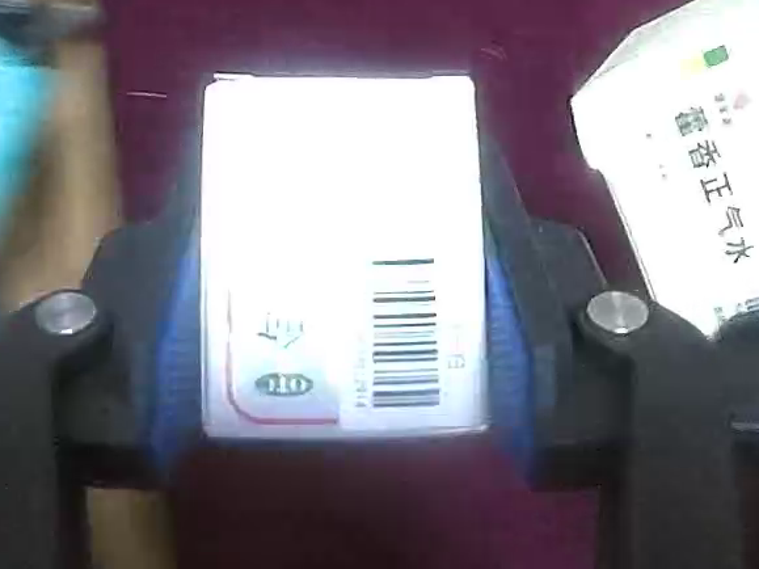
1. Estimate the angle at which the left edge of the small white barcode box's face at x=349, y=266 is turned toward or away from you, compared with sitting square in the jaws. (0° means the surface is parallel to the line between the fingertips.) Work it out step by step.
Normal (right, down, forward): [0.11, -0.05, -0.99]
Line between the fingertips: [1.00, -0.01, 0.06]
Result: 3 degrees toward
